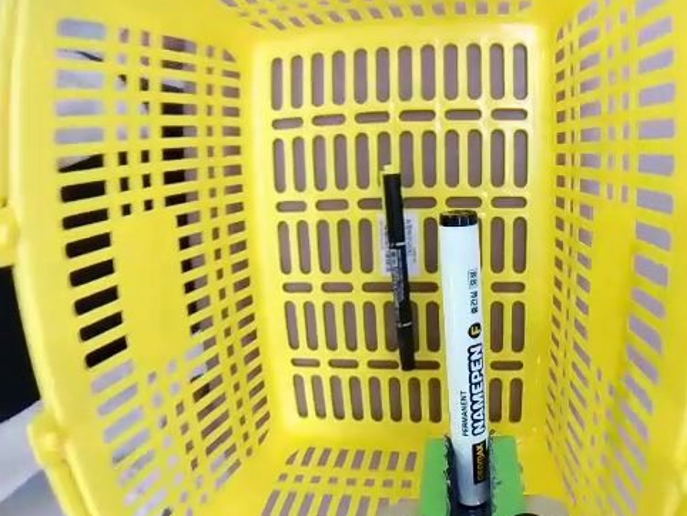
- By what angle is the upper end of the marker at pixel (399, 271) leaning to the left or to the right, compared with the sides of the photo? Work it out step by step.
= Ends: upper (392, 172); lower (408, 370)
Result: 5 degrees left
